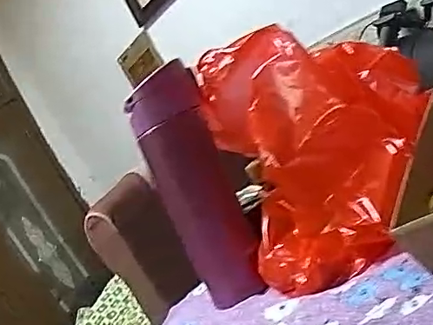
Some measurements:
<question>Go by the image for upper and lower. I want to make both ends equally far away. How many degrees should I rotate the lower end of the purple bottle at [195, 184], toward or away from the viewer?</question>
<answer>Turn it 1° toward the viewer</answer>
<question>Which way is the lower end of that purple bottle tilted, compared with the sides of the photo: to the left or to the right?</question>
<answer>To the right</answer>
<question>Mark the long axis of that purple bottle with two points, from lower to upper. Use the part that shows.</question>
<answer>[244, 299] and [154, 68]</answer>
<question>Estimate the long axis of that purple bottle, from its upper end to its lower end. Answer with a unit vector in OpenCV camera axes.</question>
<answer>x=0.39, y=0.92, z=-0.01</answer>
